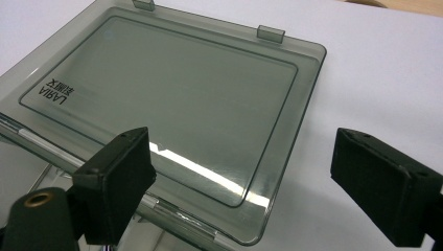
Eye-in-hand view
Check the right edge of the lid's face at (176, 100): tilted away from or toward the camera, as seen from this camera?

Toward.

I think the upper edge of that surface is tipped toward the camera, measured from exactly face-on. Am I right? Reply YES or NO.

NO

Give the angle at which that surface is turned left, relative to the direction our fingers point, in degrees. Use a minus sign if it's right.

10

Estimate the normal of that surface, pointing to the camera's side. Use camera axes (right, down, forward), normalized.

[-0.13, -0.38, -0.92]

